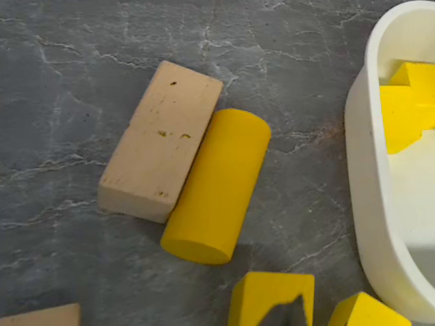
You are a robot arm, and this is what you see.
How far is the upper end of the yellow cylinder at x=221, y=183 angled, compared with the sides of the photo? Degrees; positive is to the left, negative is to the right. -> -21
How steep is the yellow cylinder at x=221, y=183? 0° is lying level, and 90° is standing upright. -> 2 degrees
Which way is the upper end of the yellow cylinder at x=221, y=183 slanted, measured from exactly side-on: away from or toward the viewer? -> Away
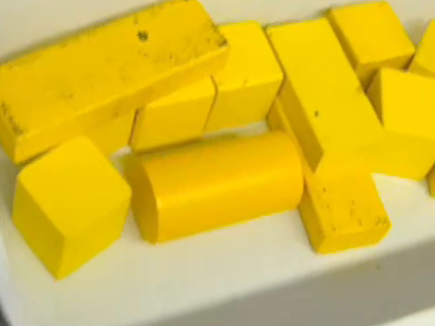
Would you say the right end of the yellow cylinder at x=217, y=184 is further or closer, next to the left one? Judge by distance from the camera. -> Further
